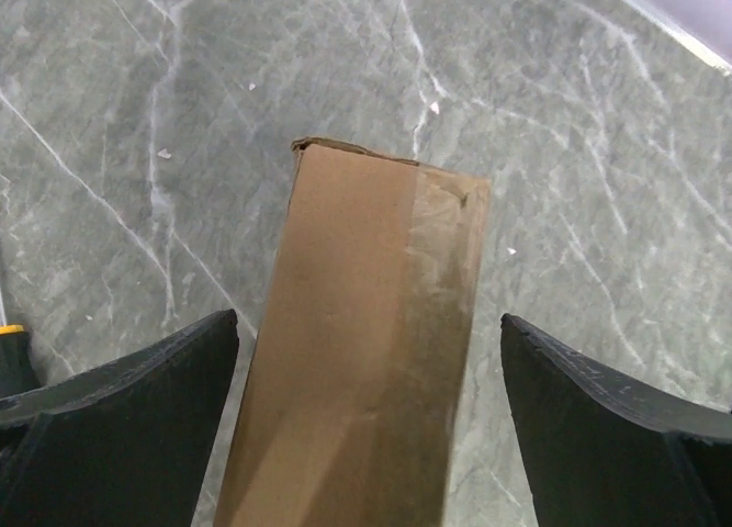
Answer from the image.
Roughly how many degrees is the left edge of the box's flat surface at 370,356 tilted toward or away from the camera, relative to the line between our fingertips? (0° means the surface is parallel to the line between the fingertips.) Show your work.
Normal (right, down, forward): x=0.06, y=-0.20, z=-0.98
Line between the fingertips: x=1.00, y=0.01, z=-0.05
Result: 6 deg toward the camera
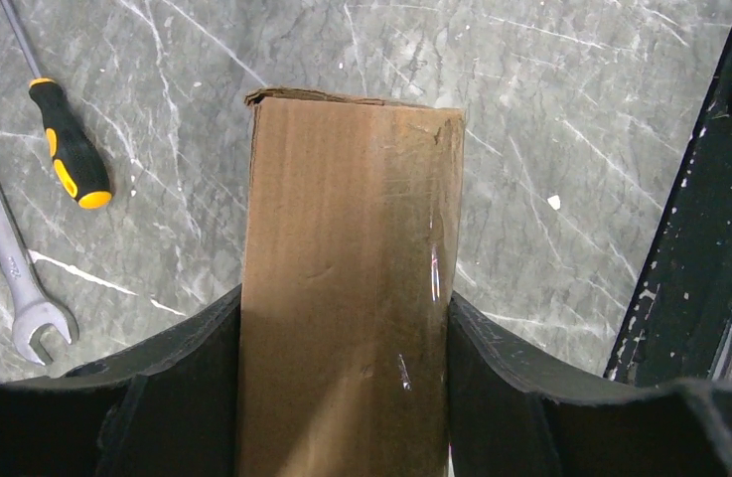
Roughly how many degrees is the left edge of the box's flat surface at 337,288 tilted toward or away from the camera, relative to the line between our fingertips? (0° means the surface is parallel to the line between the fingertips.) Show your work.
Normal (right, down, forward): x=0.04, y=-0.09, z=-0.99
Line between the fingertips: x=1.00, y=0.01, z=-0.01
Result: 2 deg toward the camera
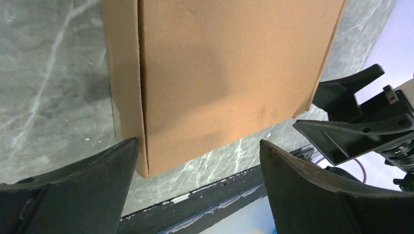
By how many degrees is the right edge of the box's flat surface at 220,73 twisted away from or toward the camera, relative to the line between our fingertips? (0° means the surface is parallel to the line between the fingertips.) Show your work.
Normal (right, down, forward): x=0.62, y=0.41, z=-0.67
Line between the fingertips: x=1.00, y=0.01, z=0.00
Result: 39 deg away from the camera
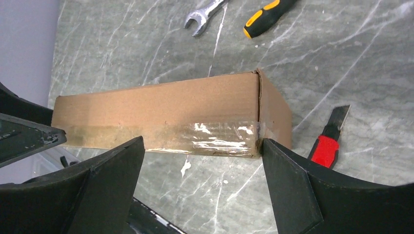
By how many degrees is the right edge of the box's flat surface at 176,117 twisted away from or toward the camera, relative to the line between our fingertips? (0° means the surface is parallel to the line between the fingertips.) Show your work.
Normal (right, down, forward): x=-0.46, y=-0.19, z=-0.87
Line between the fingertips: x=1.00, y=0.00, z=-0.02
Result: 26 deg toward the camera
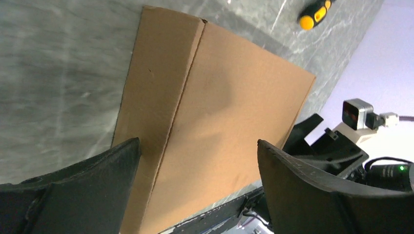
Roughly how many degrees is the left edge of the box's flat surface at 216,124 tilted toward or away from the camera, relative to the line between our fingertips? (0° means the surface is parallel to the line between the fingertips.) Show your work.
Normal (right, down, forward): x=0.70, y=0.43, z=-0.56
Line between the fingertips: x=1.00, y=0.01, z=0.00
Result: 45 deg toward the camera
